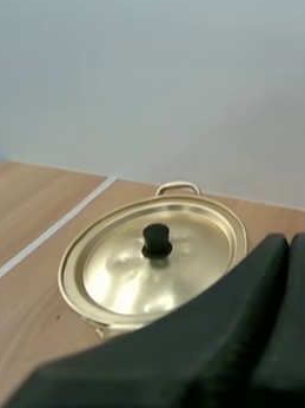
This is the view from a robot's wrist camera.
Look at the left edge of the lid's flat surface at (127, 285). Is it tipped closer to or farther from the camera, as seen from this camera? Farther
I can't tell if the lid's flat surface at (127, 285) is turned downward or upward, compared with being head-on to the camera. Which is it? Up
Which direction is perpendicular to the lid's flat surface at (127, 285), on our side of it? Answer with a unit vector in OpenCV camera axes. x=-0.15, y=-0.79, z=-0.59
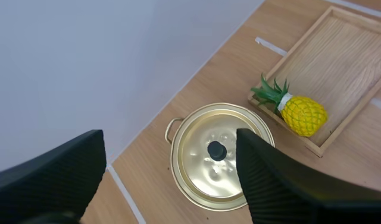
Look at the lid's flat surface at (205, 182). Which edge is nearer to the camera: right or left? Right
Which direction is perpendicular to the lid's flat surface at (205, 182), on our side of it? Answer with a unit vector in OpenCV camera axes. x=-0.38, y=-0.31, z=-0.87
